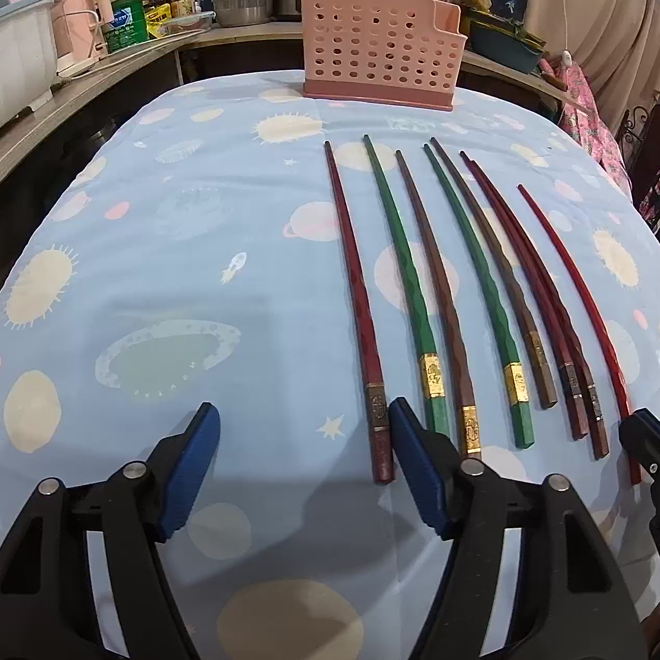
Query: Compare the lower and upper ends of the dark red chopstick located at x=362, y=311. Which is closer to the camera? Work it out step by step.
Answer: Ends: upper x=326, y=141; lower x=385, y=483
Axis, lower to upper (right, down, forward): [-0.09, -0.87, 0.49]
Result: the lower end
